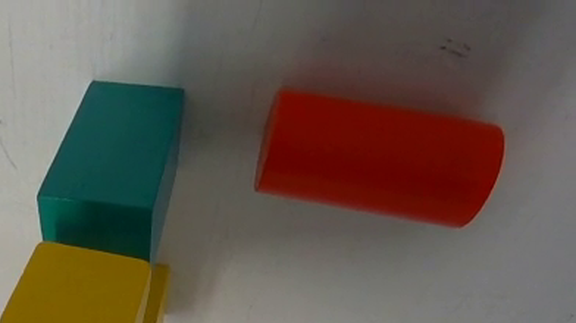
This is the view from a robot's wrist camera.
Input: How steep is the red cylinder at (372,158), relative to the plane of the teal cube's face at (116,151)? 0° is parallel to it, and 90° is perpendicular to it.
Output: 4 degrees
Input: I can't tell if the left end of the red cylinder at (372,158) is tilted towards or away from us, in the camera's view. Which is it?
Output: towards
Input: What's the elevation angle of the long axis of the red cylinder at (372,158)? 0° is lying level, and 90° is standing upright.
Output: 1 degree
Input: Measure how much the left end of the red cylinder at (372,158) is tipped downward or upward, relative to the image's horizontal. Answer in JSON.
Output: {"direction": "up", "degrees": 12}
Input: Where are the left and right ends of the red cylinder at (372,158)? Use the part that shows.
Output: (264,134) and (494,184)
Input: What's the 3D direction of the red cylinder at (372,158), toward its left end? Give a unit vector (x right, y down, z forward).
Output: [-0.96, -0.25, -0.14]
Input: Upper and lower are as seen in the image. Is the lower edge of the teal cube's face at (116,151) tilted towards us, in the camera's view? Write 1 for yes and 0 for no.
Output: 1
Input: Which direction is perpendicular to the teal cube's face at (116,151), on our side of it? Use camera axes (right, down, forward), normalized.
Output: [0.22, -0.81, -0.54]
